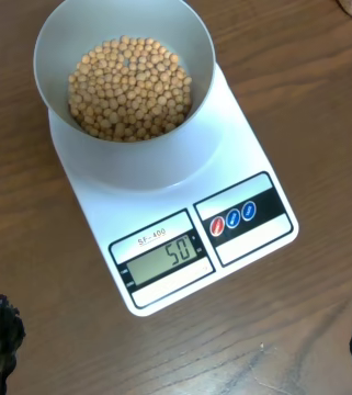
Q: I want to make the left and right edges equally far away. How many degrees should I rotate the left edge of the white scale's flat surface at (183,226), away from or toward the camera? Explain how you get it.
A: Normal (right, down, forward): (0.10, -0.09, -0.99)
Result: Turn it 7 deg away from the camera.
